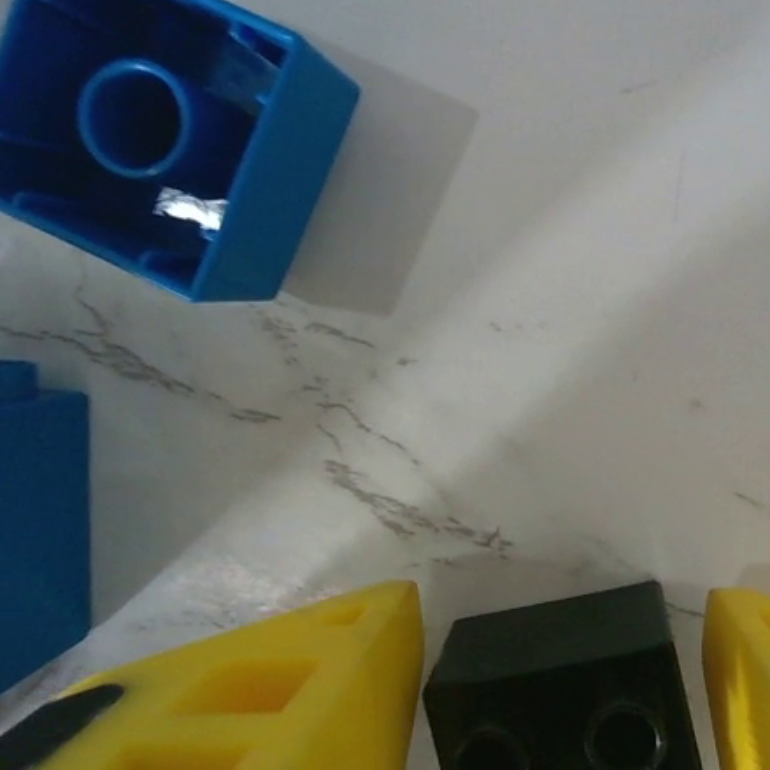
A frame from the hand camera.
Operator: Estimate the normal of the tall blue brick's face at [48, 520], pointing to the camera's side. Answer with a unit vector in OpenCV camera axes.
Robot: [0.96, 0.07, -0.28]
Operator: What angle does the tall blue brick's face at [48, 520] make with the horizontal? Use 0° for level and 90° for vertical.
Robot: 89 deg
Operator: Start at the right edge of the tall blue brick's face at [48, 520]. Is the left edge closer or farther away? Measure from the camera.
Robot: closer
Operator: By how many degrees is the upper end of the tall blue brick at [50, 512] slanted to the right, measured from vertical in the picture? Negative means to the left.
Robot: -3
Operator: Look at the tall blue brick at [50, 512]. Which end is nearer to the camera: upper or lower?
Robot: upper
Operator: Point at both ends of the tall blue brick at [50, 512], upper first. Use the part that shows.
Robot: [42, 360] and [59, 673]
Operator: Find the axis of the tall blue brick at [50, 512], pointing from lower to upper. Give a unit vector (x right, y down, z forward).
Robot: [0.01, -0.98, -0.19]
